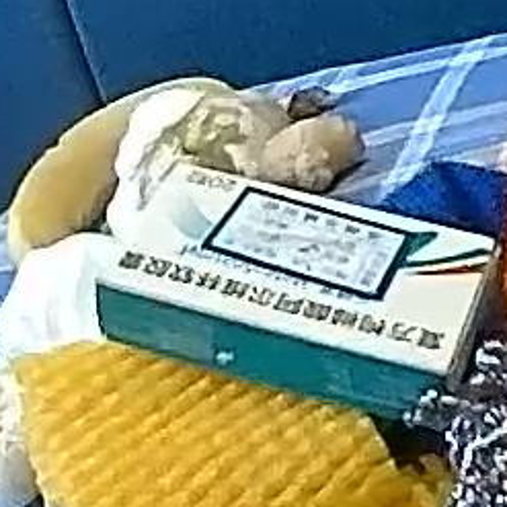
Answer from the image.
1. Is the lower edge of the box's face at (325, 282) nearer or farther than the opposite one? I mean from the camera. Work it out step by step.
Normal (right, down, forward): (-0.01, -0.77, -0.64)
Result: Nearer.
